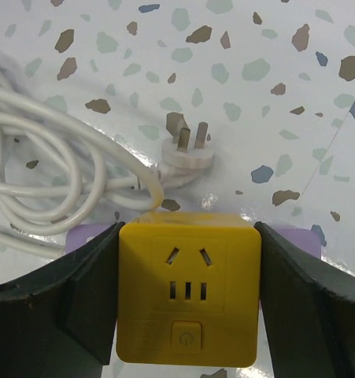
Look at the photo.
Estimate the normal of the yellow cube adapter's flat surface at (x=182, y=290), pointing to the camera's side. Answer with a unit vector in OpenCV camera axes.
x=-0.06, y=-0.03, z=-1.00
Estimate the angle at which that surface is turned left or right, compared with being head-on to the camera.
Left by 3°.
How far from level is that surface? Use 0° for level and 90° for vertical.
5°.
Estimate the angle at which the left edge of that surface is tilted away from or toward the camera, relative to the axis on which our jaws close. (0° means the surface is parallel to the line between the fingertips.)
Away by 1°.
